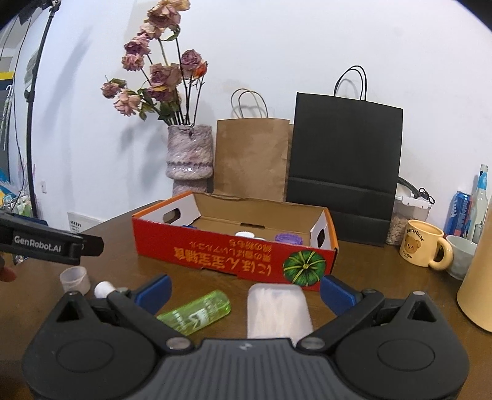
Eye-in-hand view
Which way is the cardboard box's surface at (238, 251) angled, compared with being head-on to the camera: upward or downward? Downward.
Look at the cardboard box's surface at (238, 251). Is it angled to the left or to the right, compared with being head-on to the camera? To the left.
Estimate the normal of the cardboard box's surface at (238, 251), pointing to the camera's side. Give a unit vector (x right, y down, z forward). (-0.26, 0.26, -0.93)
